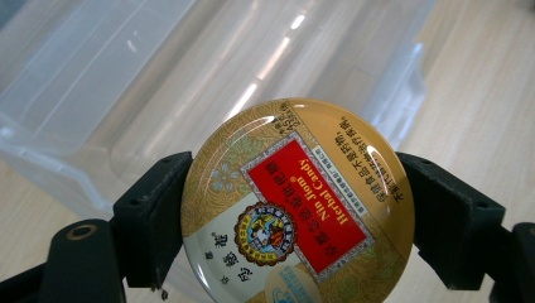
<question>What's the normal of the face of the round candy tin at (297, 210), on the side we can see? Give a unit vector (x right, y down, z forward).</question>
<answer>[-0.03, -0.10, -0.99]</answer>
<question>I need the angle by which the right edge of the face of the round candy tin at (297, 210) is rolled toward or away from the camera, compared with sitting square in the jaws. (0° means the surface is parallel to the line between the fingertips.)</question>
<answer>toward the camera by 2 degrees</answer>
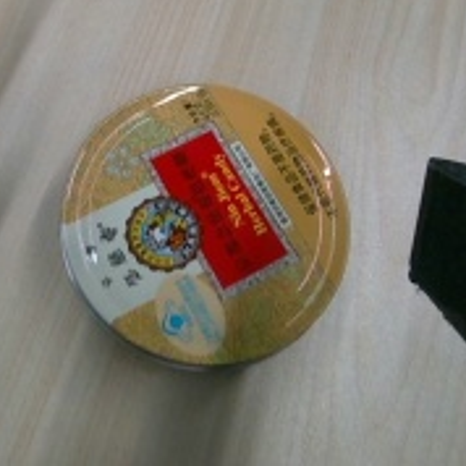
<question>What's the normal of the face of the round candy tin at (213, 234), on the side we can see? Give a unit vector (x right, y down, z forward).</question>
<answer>[0.18, -0.25, -0.95]</answer>
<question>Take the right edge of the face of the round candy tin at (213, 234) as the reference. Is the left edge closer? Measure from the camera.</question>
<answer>yes</answer>
